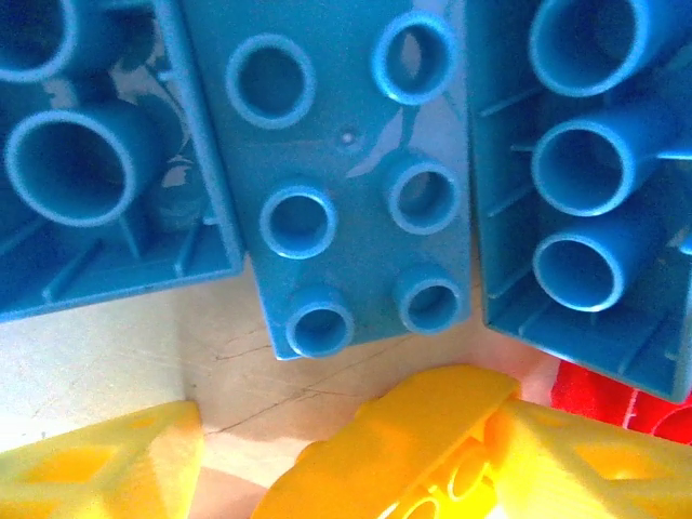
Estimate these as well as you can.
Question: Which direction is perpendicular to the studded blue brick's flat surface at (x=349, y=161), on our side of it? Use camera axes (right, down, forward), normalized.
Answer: (0.21, 0.39, -0.90)

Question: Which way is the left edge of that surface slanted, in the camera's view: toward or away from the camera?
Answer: Toward

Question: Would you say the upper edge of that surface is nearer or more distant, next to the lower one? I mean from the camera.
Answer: Nearer

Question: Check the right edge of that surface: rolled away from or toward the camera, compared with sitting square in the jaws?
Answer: Away

